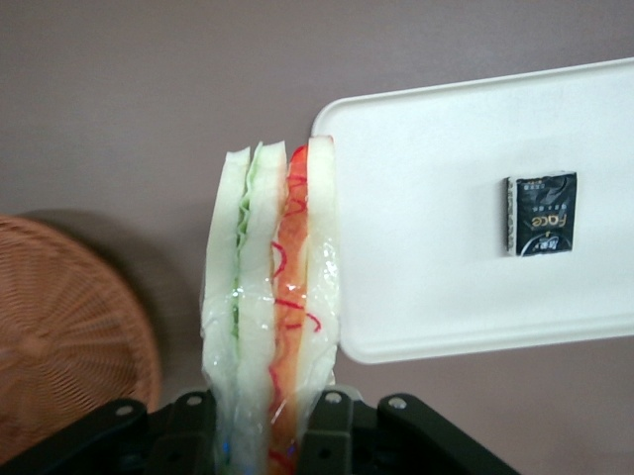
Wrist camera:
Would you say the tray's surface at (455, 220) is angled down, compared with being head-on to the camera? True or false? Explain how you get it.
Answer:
Normal (right, down, forward): x=-0.03, y=0.21, z=-0.98
Result: true
